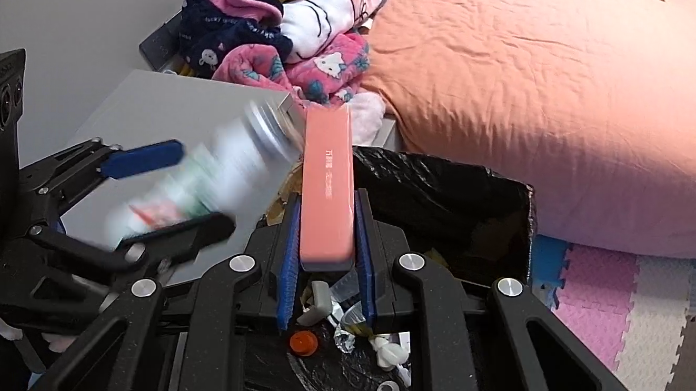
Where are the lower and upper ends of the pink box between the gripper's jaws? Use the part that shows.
(326,270) and (329,104)
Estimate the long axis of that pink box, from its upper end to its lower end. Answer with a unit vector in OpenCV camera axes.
[0.01, 0.94, -0.34]
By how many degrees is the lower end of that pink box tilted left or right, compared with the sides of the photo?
left by 1°
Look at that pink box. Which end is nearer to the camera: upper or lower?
lower
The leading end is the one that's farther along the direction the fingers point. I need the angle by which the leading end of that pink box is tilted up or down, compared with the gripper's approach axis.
up by 42°
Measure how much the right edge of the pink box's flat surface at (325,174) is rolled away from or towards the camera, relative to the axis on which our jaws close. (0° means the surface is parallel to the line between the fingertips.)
towards by 2°
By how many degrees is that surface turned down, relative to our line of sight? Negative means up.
-23
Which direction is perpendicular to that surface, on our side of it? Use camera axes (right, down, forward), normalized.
[0.02, -0.32, -0.95]
